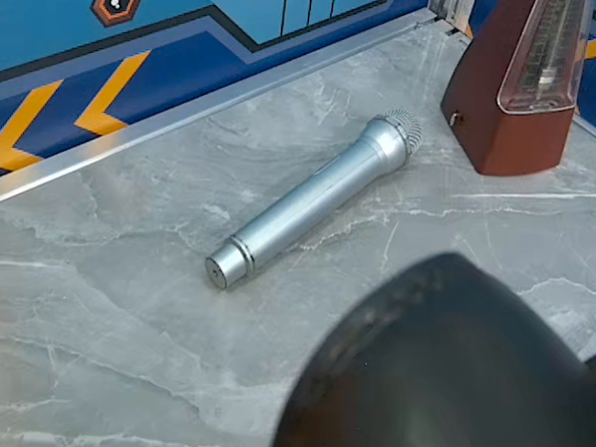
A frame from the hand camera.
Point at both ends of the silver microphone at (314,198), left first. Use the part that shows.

(210,279) and (416,120)

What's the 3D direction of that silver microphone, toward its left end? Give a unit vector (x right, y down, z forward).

[-0.70, 0.51, -0.49]

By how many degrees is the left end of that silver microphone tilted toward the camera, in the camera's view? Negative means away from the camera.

33

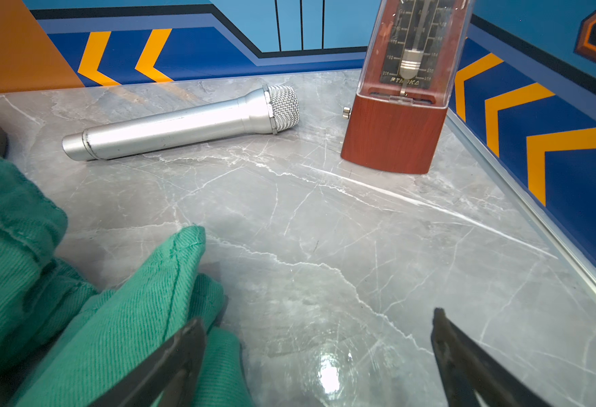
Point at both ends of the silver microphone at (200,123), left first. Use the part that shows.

(65,152) and (297,103)

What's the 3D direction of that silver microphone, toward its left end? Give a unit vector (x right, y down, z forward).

[-0.97, 0.24, -0.02]

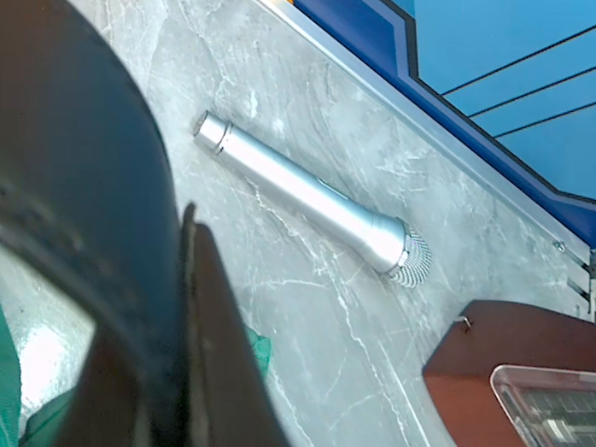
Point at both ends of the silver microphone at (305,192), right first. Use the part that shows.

(429,274) and (199,121)

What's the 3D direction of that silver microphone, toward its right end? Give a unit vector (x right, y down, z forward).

[0.82, 0.44, 0.37]

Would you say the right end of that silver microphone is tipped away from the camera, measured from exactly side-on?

Yes.

